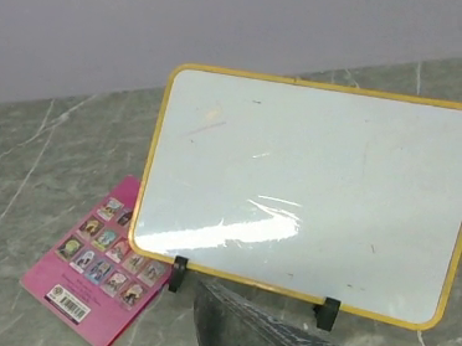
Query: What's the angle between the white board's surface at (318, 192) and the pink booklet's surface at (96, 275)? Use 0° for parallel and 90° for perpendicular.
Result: 31 degrees
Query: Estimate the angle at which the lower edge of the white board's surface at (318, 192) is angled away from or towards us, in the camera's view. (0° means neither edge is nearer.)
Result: towards us by 6 degrees
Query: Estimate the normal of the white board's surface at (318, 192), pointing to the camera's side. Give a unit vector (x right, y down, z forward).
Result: [0.02, -0.15, -0.99]
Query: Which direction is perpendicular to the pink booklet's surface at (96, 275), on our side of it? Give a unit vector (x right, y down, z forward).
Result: [0.09, -0.63, -0.77]
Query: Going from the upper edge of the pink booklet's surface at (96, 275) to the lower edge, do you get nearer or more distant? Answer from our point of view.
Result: nearer
